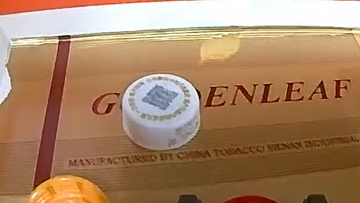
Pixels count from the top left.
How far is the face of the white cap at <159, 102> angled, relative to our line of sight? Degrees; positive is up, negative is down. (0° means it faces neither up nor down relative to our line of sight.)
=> 38
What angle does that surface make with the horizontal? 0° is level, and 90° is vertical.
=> 5°
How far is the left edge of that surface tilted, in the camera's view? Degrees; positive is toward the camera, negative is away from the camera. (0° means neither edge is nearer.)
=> 0
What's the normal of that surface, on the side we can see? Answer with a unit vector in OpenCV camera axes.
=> (0.04, -0.61, -0.79)
